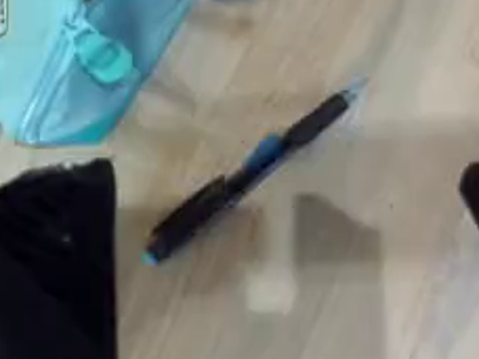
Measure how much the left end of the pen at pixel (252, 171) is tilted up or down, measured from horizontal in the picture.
down by 38°
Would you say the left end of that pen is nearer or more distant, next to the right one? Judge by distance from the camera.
nearer
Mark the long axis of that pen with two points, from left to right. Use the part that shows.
(142, 256) and (365, 83)
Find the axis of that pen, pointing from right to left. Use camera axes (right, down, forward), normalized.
x=-0.77, y=0.60, z=-0.22
